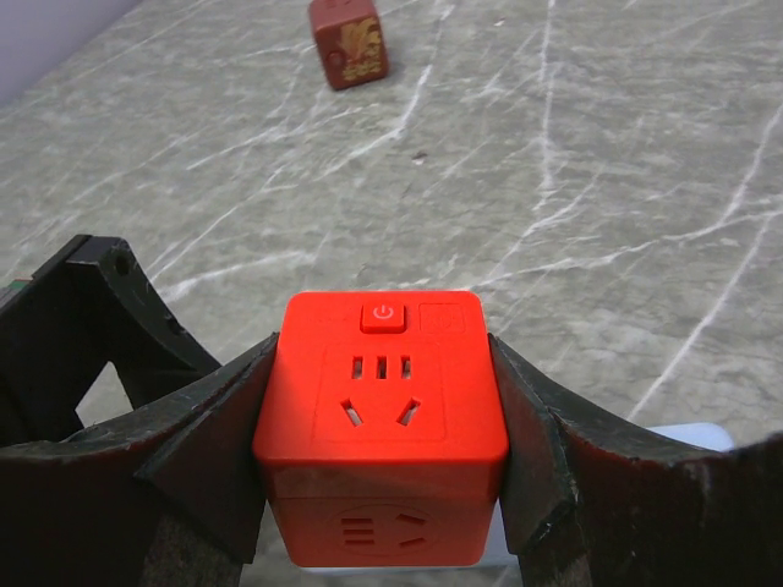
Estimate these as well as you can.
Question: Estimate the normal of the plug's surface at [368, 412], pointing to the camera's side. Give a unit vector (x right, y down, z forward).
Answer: [-0.02, -0.76, -0.65]

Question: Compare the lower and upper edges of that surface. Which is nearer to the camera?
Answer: the lower edge

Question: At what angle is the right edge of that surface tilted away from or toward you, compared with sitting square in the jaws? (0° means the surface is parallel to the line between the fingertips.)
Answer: 0°

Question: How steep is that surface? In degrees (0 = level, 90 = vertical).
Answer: 17°

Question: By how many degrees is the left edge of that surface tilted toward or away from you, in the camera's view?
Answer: 4° away from me

